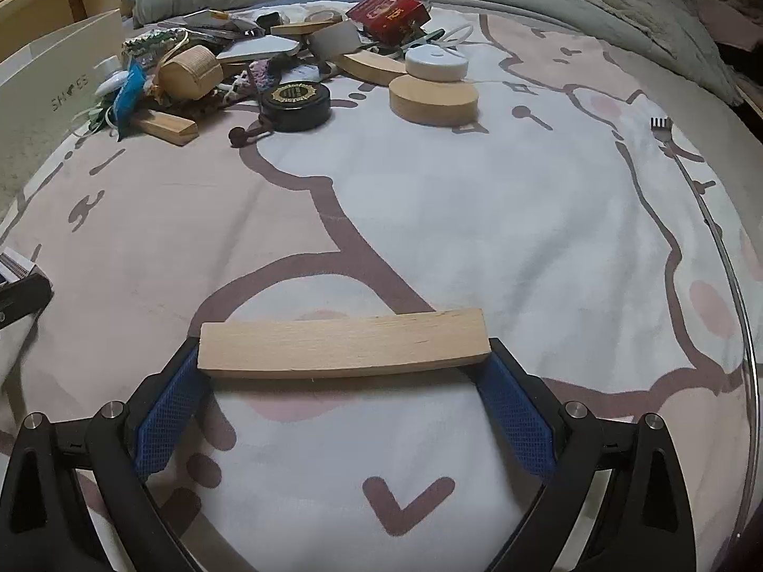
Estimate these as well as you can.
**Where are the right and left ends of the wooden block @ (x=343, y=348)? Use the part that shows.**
(x=488, y=332) and (x=198, y=350)

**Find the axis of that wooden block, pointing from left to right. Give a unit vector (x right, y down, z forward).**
[0.99, -0.07, 0.12]

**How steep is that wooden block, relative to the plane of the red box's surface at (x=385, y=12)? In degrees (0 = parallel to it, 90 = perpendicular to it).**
33°

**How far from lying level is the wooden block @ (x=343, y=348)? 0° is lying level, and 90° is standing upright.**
2°

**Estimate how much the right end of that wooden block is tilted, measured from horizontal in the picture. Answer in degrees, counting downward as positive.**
-3

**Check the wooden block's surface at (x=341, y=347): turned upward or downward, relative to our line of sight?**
Upward

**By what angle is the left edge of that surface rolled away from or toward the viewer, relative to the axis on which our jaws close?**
1° away from the viewer

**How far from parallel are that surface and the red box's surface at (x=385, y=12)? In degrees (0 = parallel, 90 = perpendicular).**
34°

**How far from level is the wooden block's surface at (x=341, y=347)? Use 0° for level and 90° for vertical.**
5°

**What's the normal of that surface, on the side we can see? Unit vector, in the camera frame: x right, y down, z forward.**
[0.08, -0.43, -0.90]

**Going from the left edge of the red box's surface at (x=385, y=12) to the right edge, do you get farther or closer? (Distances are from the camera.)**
Closer

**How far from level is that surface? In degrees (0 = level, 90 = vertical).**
35°

